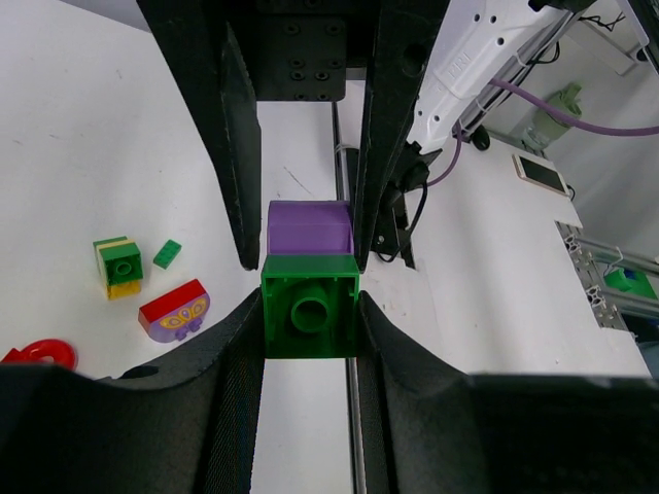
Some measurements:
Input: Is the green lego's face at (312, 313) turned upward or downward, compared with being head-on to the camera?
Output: Downward
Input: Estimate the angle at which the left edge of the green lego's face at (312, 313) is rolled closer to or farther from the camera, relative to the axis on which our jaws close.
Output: Closer to the camera by 3°
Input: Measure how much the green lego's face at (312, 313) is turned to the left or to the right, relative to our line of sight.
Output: To the right by 1°
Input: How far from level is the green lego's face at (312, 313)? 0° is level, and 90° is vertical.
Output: 47°
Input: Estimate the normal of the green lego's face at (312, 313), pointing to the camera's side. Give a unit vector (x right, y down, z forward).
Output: [0.05, 0.16, -0.99]
